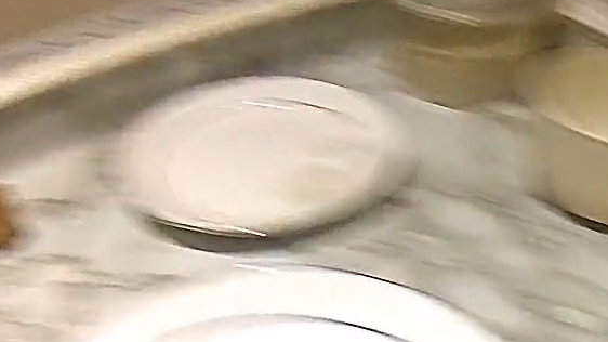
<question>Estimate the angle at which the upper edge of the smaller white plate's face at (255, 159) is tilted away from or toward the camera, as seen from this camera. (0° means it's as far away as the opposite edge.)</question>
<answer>57 degrees away</answer>
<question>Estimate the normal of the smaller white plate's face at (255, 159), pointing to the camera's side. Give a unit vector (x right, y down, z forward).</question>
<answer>(-0.06, -0.82, -0.56)</answer>
